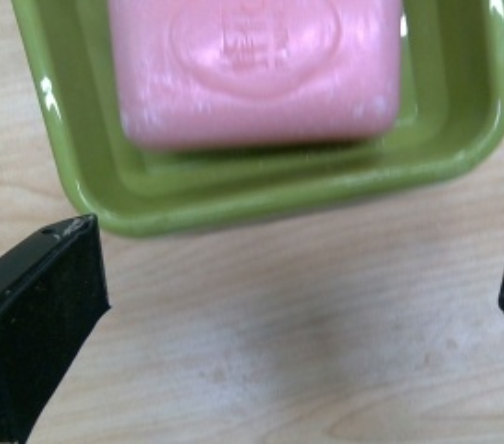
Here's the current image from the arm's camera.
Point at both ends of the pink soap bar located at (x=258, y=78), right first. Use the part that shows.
(x=401, y=82) and (x=114, y=74)
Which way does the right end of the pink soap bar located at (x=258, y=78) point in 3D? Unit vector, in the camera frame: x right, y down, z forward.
[1.00, 0.04, -0.05]
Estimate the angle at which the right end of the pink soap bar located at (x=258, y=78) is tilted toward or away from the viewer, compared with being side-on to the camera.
Toward by 3 degrees
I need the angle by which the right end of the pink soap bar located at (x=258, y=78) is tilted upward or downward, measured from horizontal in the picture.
Down by 2 degrees
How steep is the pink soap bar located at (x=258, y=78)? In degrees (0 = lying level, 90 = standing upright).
0 degrees
